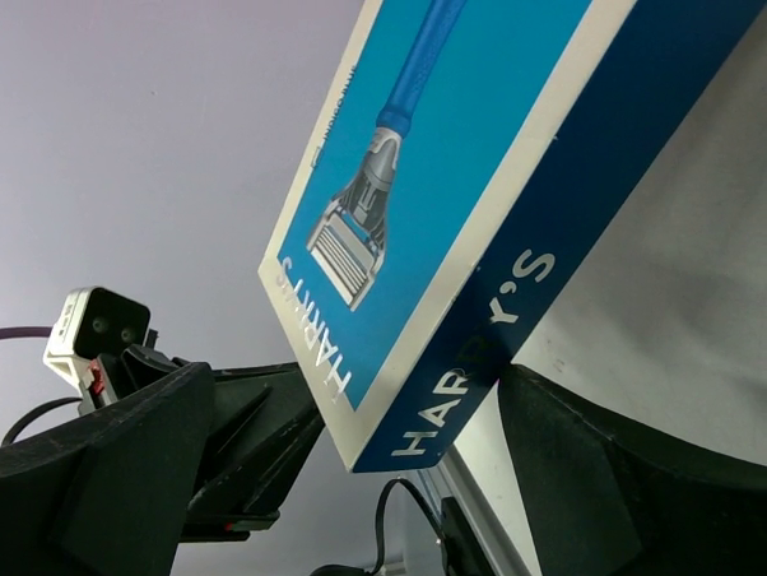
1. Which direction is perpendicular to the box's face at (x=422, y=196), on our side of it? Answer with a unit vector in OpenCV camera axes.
[-0.81, -0.17, -0.57]
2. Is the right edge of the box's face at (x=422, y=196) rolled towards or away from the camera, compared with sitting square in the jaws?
Towards.
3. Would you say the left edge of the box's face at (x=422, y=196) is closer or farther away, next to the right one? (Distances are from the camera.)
Farther away.
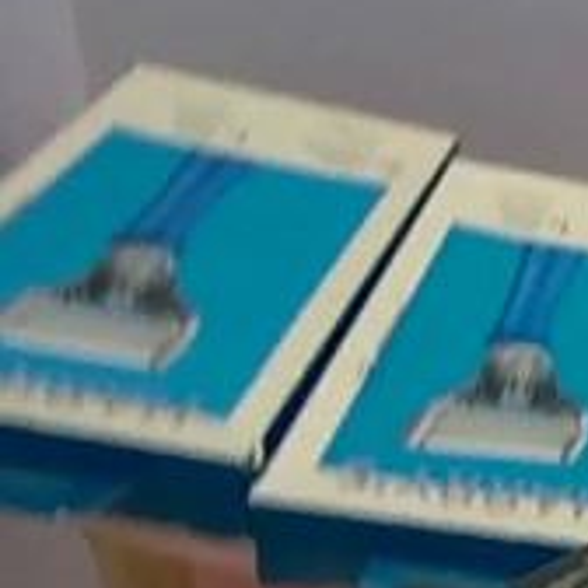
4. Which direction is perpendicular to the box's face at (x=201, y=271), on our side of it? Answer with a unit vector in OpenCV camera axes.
[-0.05, -0.80, -0.59]
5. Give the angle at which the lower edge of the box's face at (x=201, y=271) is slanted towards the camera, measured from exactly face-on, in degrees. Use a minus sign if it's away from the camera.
54
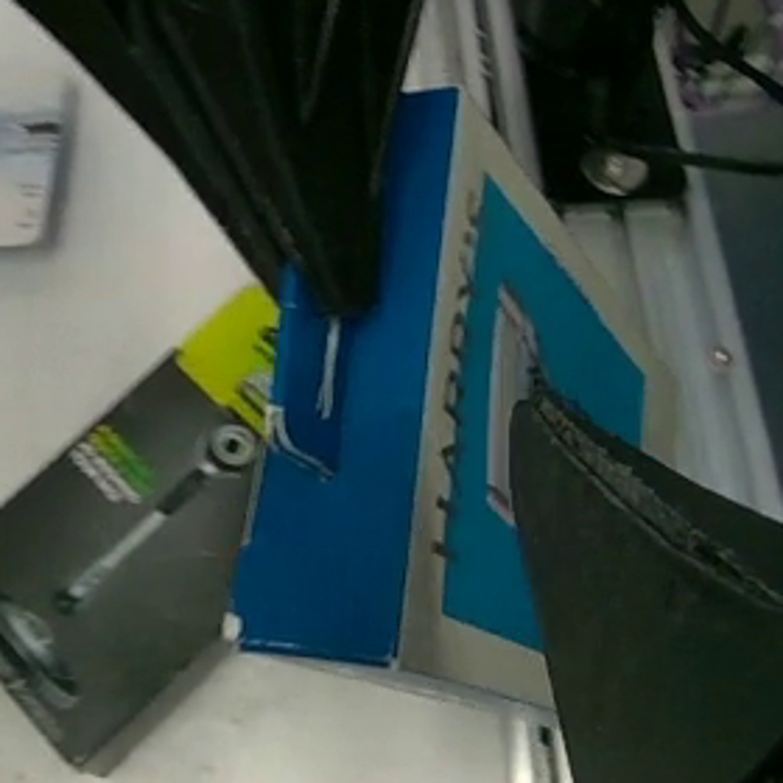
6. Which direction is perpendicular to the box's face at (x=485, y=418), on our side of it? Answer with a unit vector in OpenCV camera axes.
[0.91, -0.02, -0.42]
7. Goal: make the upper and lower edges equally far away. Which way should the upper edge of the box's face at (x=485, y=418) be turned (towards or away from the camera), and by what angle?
Turn it towards the camera by 2°.
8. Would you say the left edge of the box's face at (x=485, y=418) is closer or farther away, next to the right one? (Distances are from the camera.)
Closer.
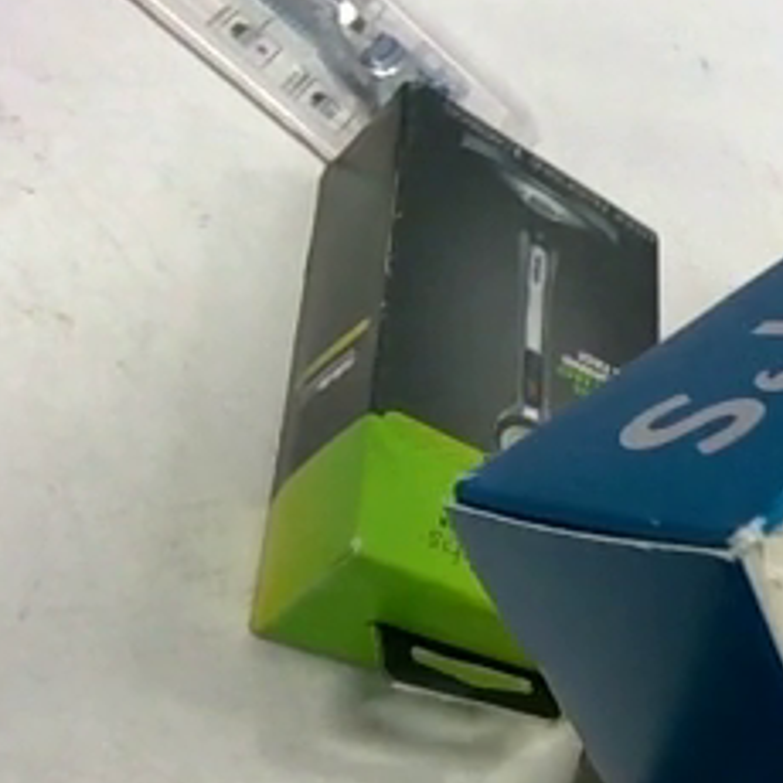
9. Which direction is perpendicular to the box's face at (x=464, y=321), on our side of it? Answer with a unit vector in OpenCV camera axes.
[0.50, -0.51, -0.70]
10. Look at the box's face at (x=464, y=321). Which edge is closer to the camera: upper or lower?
Lower.
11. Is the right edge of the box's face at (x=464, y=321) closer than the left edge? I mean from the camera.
Nope.
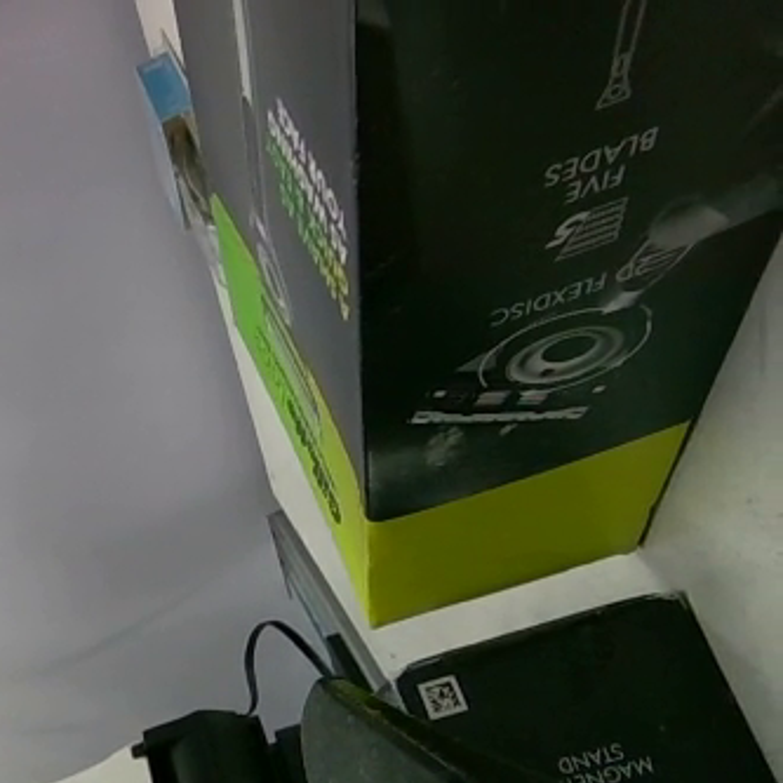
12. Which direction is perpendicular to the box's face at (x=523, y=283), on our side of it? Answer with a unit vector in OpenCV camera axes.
[0.36, 0.71, -0.60]
